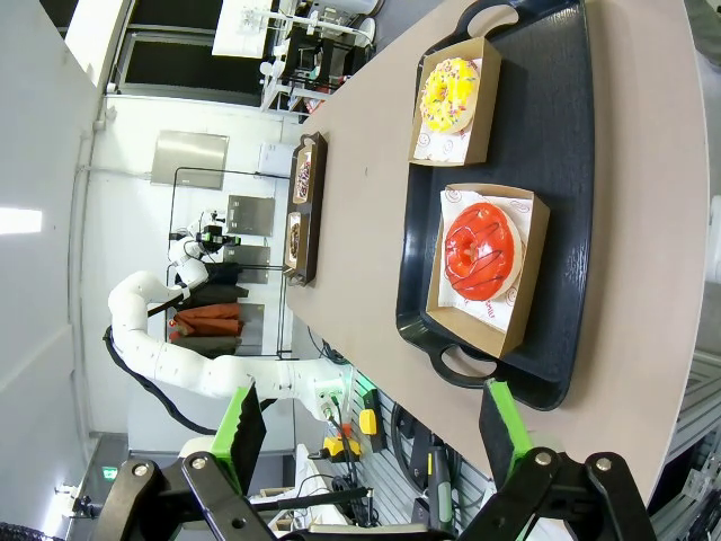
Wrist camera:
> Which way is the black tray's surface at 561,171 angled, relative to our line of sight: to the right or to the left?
left
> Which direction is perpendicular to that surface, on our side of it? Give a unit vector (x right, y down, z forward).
(-0.91, -0.06, -0.41)
